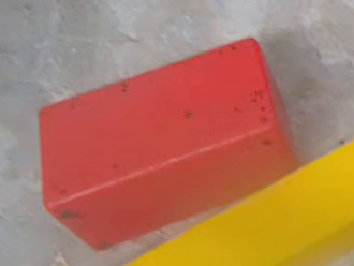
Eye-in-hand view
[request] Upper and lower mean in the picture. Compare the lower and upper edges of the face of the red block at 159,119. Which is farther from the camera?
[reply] Upper.
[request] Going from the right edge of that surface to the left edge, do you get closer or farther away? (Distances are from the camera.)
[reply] Farther away.
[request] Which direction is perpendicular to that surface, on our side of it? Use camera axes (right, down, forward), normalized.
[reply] (-0.35, -0.47, -0.81)
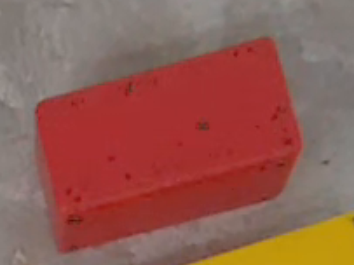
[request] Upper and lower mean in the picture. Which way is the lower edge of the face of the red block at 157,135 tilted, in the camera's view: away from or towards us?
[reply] Towards.
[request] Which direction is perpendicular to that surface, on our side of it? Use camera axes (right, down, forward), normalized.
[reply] (0.10, -0.36, -0.93)
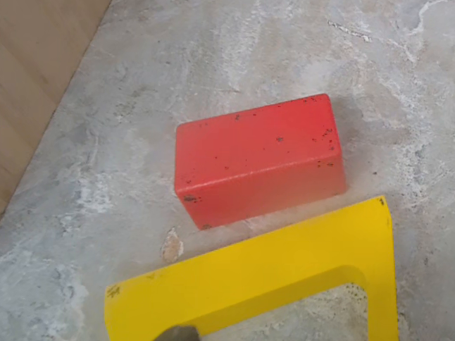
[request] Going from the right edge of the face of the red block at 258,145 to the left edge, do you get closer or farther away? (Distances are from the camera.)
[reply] Farther away.
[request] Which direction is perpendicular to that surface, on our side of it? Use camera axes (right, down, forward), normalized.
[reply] (-0.27, -0.52, -0.81)
